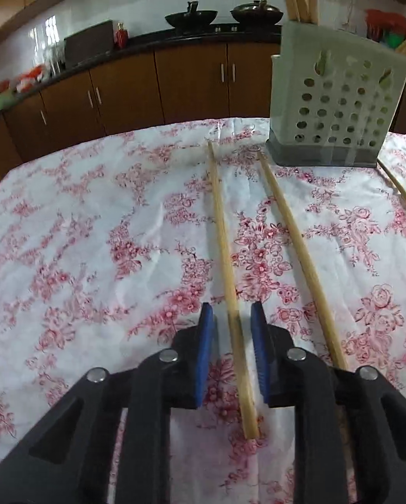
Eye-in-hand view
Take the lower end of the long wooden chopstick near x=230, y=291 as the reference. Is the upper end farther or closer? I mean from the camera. farther
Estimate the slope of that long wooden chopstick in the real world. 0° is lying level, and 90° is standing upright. 0 degrees
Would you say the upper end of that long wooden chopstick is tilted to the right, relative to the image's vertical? no
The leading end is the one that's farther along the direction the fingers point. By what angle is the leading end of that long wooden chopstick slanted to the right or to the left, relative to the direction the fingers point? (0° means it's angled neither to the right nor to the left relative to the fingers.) left by 9 degrees
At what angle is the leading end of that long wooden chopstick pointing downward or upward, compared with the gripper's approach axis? up by 37 degrees
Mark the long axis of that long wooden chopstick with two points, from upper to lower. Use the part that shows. x=209, y=141 and x=252, y=439
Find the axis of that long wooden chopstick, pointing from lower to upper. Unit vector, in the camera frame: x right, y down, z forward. (-0.06, -0.78, 0.62)
